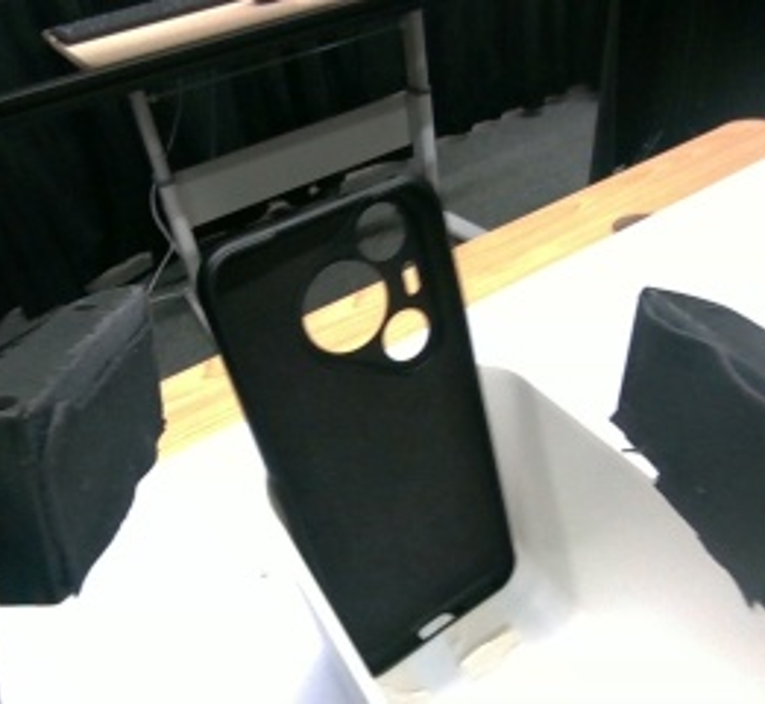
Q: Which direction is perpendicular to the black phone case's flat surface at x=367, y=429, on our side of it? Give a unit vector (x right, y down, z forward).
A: [0.49, 0.26, -0.83]
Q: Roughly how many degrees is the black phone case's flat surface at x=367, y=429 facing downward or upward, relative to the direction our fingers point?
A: Up by 2°
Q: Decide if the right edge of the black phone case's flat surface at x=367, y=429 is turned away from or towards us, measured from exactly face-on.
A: Away
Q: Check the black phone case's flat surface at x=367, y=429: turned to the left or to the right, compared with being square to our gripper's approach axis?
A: Right
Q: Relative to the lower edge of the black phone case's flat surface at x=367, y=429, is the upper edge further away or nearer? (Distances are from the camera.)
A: Nearer
